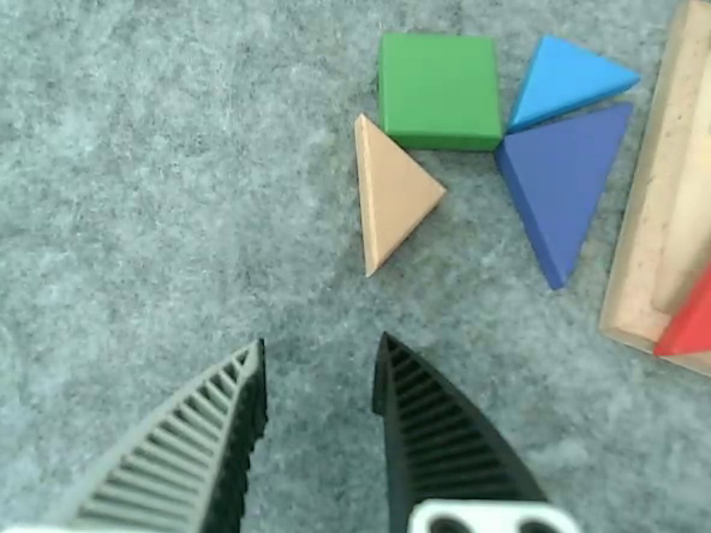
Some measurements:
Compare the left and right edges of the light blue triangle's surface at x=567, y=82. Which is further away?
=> Right
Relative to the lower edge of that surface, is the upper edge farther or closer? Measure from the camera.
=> Farther
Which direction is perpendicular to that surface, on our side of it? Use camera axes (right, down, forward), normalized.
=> x=0.14, y=-0.24, z=-0.96
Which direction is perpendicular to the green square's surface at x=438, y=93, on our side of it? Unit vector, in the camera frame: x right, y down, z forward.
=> x=0.13, y=-0.28, z=-0.95
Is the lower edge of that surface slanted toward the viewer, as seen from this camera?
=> Yes
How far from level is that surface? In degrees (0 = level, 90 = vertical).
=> 2 degrees
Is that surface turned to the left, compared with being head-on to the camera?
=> No
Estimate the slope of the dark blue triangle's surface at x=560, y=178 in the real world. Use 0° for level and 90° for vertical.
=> 1 degree
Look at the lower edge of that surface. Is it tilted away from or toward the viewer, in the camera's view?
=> Toward
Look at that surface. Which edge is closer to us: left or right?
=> Left
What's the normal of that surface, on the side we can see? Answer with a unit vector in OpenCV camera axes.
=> x=0.14, y=-0.27, z=-0.95
